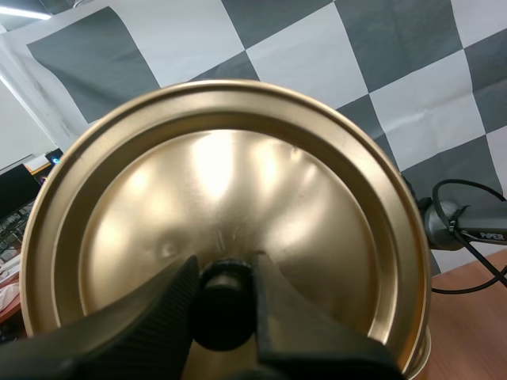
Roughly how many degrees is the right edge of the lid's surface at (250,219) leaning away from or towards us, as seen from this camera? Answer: 0 degrees
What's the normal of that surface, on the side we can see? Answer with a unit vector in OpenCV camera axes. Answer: x=0.01, y=-0.03, z=-1.00
